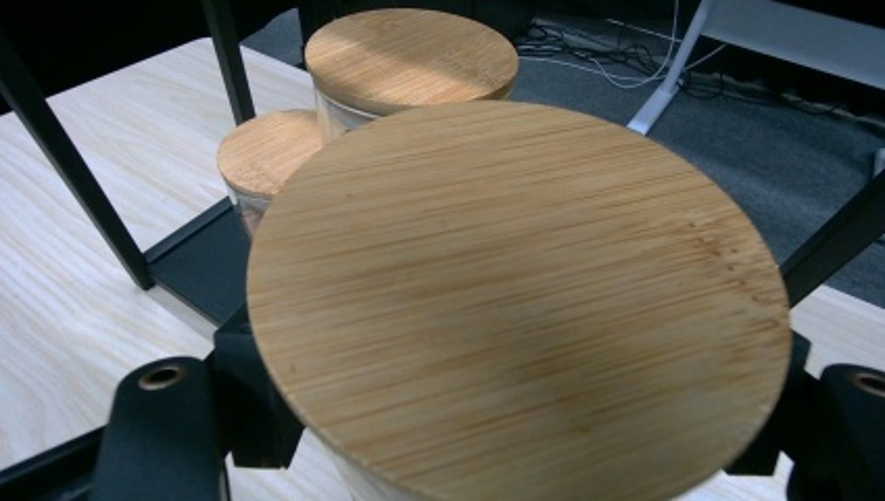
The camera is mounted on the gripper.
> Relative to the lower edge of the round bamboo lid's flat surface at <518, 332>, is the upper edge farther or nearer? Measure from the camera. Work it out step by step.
Normal (right, down, forward): x=0.04, y=-0.62, z=-0.79
Result: Farther
